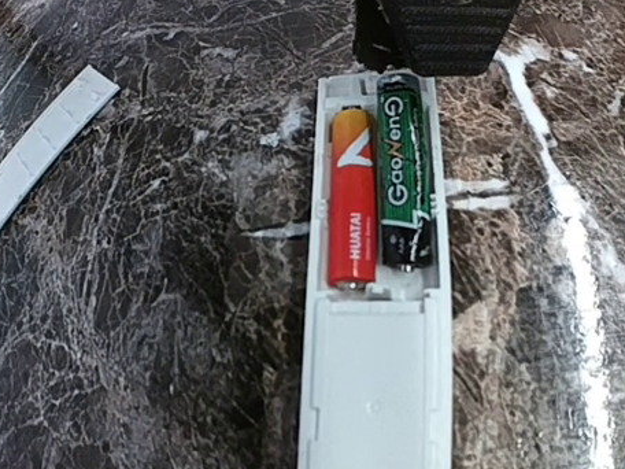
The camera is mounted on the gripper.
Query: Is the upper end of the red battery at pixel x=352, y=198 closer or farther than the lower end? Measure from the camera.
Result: farther
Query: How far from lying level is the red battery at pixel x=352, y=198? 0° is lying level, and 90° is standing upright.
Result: 2°
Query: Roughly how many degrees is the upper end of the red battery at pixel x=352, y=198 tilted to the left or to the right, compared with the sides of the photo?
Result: left by 1°
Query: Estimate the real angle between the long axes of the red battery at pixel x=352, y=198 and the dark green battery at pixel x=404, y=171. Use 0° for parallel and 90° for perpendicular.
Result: 13°
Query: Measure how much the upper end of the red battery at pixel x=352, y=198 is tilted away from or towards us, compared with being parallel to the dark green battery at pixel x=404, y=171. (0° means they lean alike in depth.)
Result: away by 13°
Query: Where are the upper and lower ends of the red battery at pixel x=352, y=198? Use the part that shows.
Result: x=349, y=107 and x=353, y=288
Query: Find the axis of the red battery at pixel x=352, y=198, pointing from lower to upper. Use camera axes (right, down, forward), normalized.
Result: [0.01, -0.93, 0.37]
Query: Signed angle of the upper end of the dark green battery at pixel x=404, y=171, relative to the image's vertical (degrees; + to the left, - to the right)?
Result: 2
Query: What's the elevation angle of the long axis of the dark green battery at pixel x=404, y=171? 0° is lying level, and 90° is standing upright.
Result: 15°
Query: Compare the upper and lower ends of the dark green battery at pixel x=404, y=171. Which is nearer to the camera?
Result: lower
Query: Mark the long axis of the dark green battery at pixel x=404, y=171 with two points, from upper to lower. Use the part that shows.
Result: x=399, y=74 and x=406, y=269
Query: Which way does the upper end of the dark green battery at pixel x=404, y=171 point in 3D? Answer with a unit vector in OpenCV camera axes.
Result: [0.00, -0.99, 0.15]
